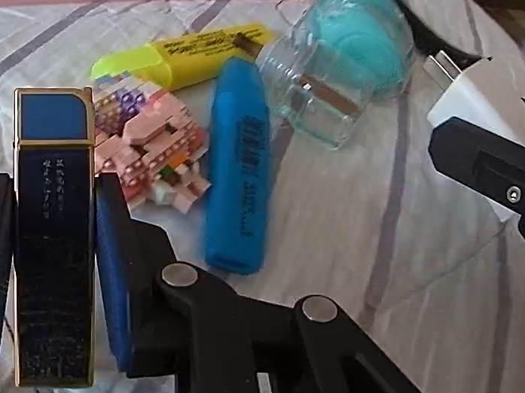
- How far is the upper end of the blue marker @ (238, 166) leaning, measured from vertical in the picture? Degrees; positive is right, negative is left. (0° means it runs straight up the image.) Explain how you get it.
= Ends: upper (239, 58); lower (229, 274)
Result: 3
